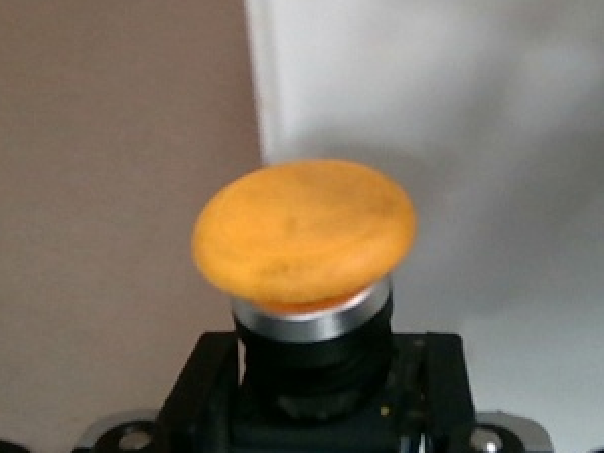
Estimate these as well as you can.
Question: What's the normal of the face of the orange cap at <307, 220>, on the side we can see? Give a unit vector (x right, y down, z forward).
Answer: (-0.10, -0.77, -0.63)

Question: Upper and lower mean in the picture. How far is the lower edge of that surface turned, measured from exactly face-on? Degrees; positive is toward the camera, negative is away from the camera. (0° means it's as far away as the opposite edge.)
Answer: 51

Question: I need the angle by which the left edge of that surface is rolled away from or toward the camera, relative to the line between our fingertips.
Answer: away from the camera by 2°

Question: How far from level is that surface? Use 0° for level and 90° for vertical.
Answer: 84°

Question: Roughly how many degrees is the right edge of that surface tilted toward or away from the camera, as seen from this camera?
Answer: toward the camera by 9°

